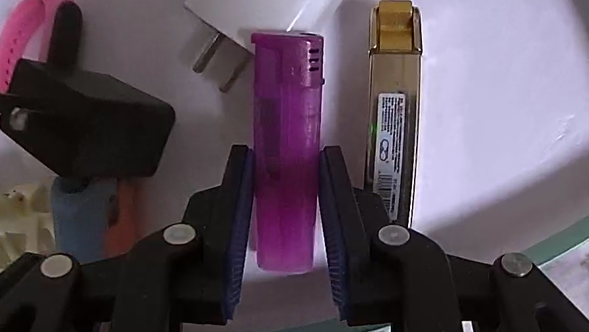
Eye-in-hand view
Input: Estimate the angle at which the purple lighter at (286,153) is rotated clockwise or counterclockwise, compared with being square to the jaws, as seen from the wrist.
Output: 0°.
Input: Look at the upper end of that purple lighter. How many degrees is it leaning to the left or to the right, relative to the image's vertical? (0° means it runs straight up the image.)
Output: 0°.
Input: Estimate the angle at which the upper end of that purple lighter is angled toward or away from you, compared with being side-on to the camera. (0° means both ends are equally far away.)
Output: Toward by 23°.
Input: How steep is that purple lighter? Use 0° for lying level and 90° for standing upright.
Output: 19°.
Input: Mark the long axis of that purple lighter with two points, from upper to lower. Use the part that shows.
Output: (286,32) and (286,272)
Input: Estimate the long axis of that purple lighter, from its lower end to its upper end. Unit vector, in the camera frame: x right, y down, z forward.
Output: (0.01, -0.92, -0.39)
